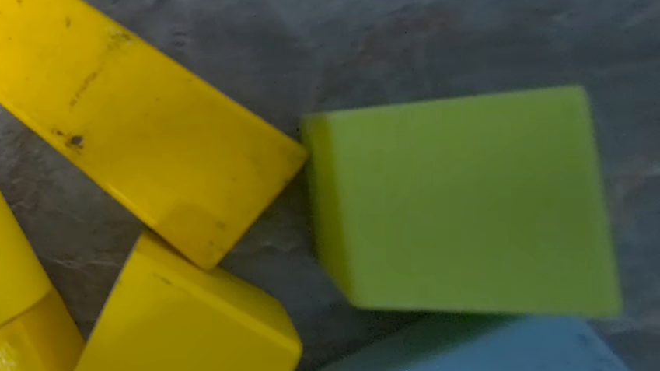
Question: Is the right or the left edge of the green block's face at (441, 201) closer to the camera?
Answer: the left edge

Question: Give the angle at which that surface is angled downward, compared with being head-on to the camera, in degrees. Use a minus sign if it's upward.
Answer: 7

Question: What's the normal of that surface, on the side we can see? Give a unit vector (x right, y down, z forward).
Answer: [0.16, 0.10, -0.98]

